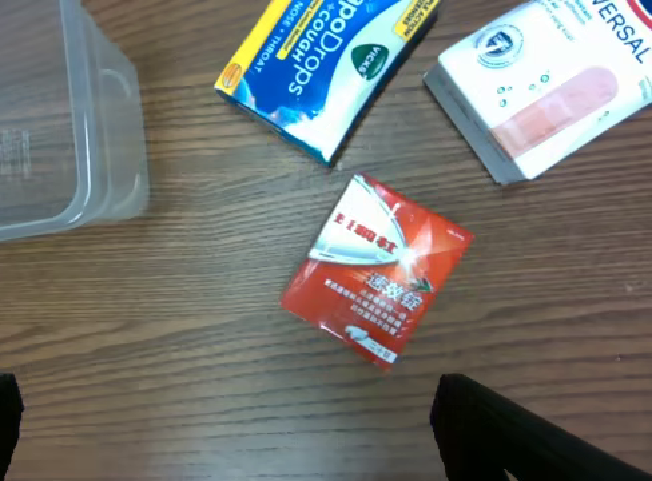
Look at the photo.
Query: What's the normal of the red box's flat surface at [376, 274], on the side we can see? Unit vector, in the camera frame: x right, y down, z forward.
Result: x=-0.02, y=0.02, z=-1.00
